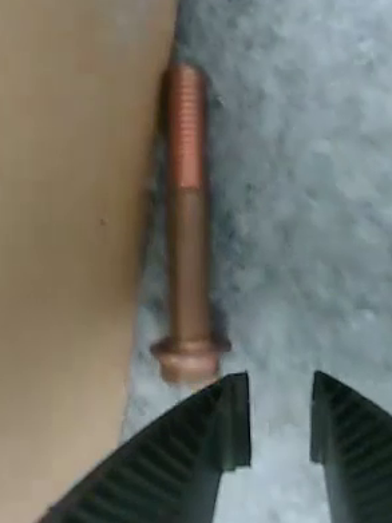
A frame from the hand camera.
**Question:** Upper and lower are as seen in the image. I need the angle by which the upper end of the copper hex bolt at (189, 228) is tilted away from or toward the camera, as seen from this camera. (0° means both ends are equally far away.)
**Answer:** 2 degrees toward

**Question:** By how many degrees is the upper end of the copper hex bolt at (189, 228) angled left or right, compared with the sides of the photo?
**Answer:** 0 degrees

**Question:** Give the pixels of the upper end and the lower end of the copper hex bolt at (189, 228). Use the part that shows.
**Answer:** (187, 64) and (190, 383)

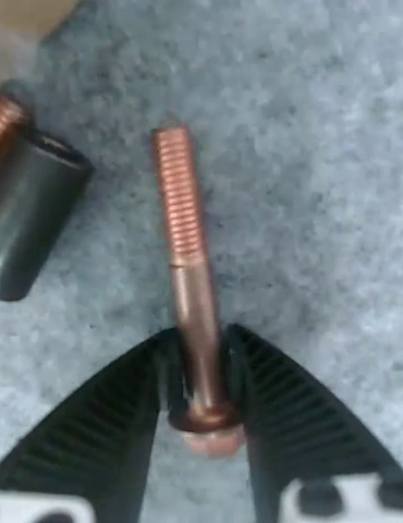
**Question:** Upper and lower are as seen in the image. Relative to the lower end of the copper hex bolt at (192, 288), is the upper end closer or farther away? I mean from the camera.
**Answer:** closer

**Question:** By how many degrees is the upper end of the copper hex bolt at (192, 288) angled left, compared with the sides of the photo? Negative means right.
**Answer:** 9

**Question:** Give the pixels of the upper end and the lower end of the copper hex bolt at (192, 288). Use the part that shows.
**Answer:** (168, 127) and (217, 455)

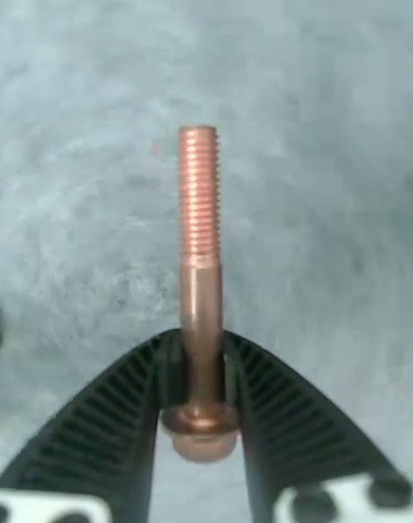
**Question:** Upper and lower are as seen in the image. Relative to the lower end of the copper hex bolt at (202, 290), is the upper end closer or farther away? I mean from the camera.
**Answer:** closer

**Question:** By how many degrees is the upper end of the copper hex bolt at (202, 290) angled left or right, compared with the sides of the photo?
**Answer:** 2 degrees left

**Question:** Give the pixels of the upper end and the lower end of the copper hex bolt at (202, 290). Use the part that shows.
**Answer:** (197, 125) and (207, 461)

